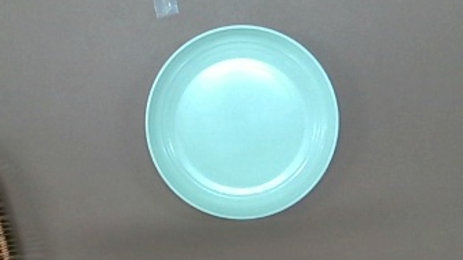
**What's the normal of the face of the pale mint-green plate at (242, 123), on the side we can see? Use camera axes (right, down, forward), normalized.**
[0.03, 0.04, -1.00]

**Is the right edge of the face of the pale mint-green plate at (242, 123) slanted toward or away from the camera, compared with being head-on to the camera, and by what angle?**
3 degrees away from the camera.

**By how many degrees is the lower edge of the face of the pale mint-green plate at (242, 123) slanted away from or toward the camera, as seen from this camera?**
2 degrees away from the camera.

